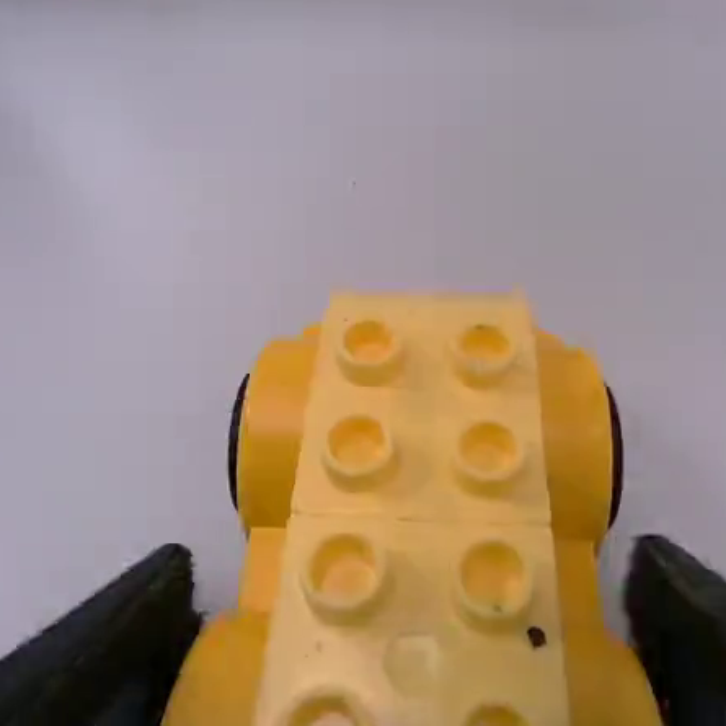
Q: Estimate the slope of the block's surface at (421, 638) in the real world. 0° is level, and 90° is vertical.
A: 4°
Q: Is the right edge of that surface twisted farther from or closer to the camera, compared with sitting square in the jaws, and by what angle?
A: 0°
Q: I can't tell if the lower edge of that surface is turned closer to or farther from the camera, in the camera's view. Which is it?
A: Closer to the camera
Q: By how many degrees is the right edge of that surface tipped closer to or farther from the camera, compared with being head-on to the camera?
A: 0°
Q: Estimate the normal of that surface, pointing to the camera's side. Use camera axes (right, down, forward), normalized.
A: x=-0.07, y=-0.66, z=-0.75
